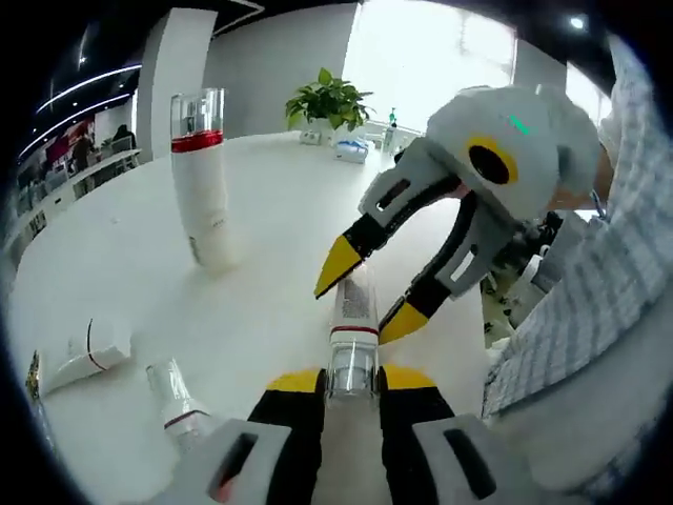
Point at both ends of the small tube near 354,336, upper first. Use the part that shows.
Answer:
354,265 and 353,407
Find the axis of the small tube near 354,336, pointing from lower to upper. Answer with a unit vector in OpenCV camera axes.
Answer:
x=0.07, y=-0.51, z=0.86
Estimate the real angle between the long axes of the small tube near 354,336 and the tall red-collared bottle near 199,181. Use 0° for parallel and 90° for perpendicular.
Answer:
90°
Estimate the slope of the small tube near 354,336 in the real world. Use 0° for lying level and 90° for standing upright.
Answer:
4°
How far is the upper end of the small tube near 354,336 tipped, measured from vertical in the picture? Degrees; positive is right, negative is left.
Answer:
1
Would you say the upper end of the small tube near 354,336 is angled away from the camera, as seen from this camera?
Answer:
Yes
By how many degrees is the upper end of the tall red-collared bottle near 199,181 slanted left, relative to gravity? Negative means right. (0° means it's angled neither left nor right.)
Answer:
-1
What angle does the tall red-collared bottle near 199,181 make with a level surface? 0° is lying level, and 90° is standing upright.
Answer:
86°
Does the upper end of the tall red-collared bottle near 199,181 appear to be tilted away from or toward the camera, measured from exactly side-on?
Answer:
Toward
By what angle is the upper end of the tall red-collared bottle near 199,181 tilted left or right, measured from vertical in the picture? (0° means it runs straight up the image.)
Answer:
4° left
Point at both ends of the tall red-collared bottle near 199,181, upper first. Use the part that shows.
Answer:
200,89 and 215,273
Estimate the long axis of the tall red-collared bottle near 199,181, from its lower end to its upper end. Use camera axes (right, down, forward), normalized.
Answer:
x=0.10, y=-0.85, z=-0.52
